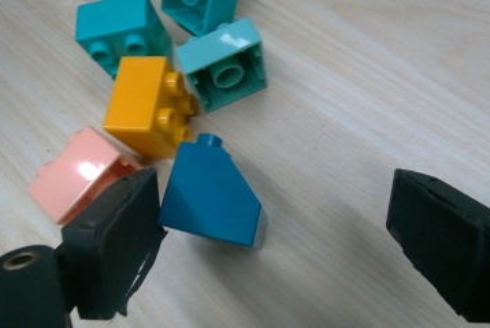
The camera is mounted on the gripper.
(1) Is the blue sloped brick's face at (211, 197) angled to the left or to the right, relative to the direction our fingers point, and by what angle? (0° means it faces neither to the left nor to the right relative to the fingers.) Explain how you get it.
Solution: Normal (right, down, forward): (-0.06, -0.30, -0.95)
Fingers: (0.00, -0.31, 0.95)
Result: 4 deg left
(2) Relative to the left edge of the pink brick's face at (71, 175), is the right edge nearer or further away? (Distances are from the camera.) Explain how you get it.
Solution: Normal (right, down, forward): (-0.15, -0.29, -0.95)
Result: Nearer
